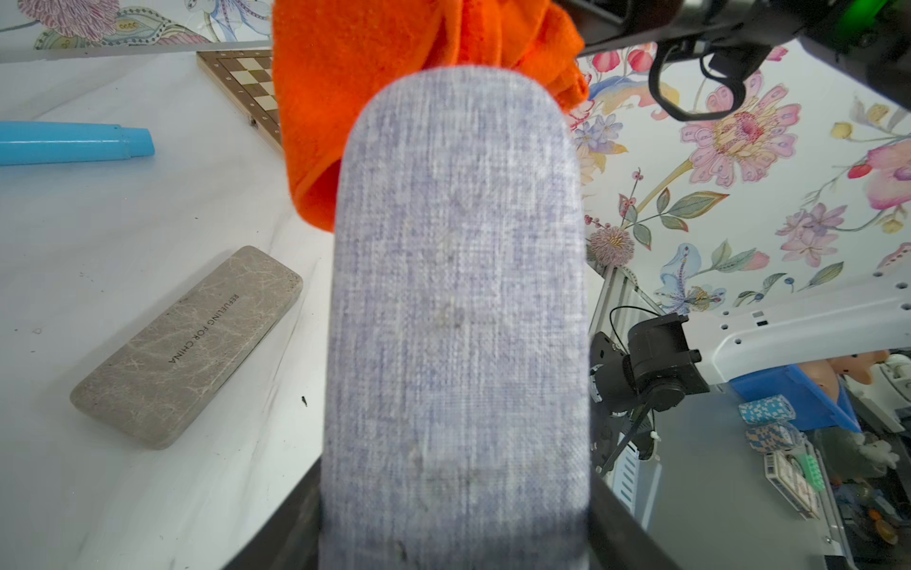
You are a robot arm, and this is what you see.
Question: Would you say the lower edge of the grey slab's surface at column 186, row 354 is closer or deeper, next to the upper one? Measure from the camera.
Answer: Closer.

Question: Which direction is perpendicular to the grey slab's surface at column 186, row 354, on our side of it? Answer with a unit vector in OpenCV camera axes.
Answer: x=0.46, y=-0.51, z=-0.73

